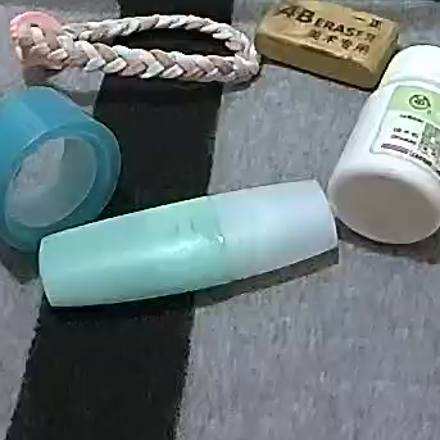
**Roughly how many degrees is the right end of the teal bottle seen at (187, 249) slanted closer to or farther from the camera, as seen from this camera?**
3° farther

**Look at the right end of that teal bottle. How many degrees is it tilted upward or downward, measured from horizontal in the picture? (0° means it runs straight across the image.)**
12° up

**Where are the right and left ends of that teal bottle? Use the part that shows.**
(334, 214) and (38, 277)

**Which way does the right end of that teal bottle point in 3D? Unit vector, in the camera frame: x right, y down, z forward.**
[0.97, -0.22, 0.10]

